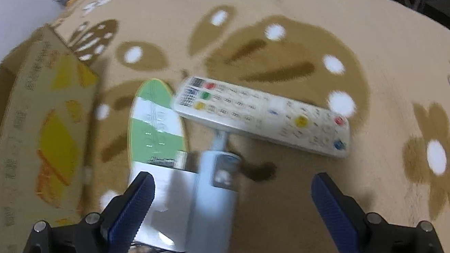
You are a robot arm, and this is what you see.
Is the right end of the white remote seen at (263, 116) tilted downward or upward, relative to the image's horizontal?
down

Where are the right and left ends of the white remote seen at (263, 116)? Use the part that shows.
(351, 140) and (173, 94)

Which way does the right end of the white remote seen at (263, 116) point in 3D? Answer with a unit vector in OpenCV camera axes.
x=0.94, y=0.26, z=-0.21

